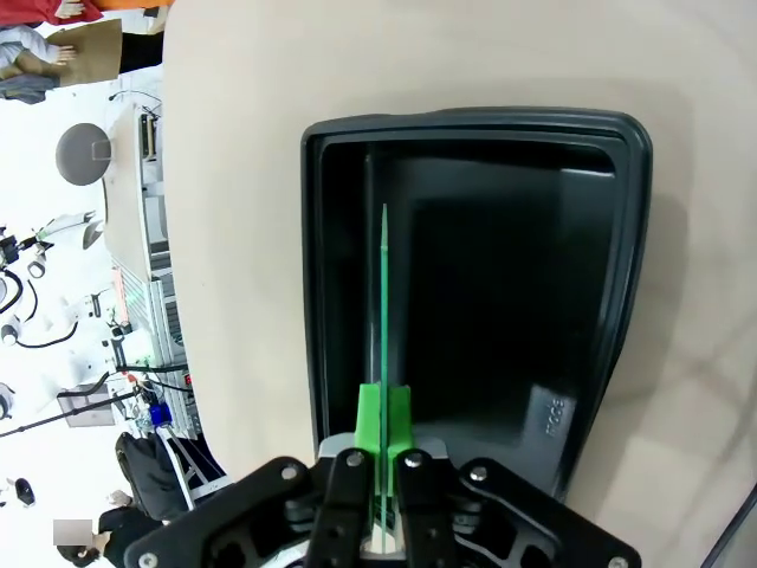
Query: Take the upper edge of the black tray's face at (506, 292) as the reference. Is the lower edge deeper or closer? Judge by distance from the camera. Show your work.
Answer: Normal (right, down, forward): (-0.73, 0.19, -0.66)
Result: Deeper.
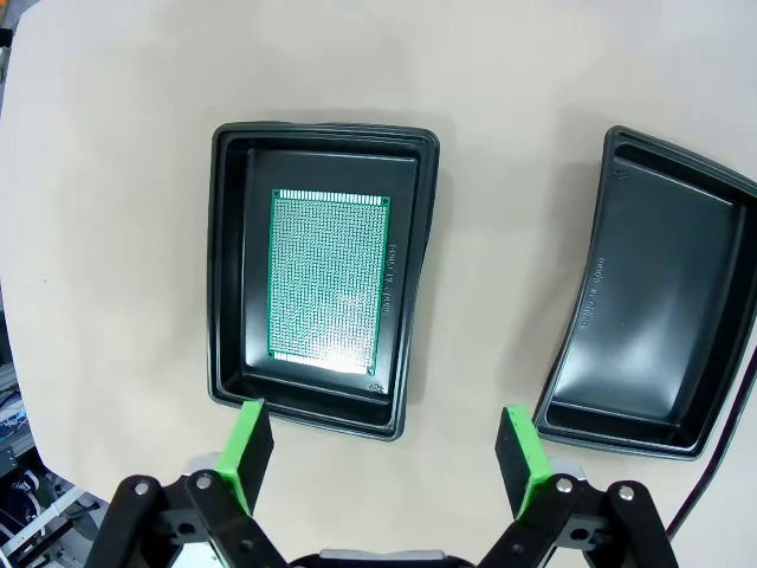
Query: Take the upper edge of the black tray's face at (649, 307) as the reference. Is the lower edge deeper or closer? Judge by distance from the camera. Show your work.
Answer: Normal (right, down, forward): (-0.20, 0.18, -0.96)
Result: Deeper.
